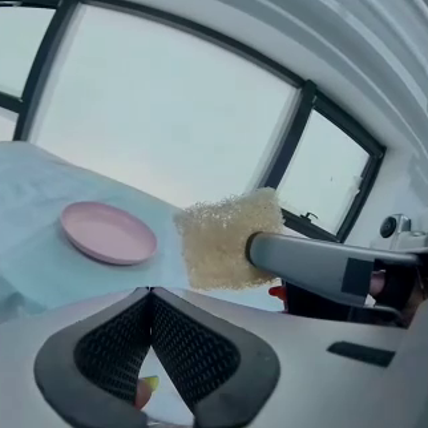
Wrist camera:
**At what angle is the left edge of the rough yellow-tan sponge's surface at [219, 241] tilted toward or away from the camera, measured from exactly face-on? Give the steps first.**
Normal (right, down, forward): (-0.20, -0.03, -0.98)
Result: away by 10°

